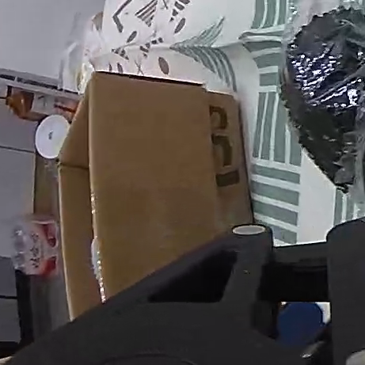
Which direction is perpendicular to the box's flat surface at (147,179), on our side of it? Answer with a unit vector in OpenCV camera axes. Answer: (0.28, -0.33, -0.90)
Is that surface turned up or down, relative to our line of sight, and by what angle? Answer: 20 degrees up
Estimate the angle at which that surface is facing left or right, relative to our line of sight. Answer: 14 degrees right
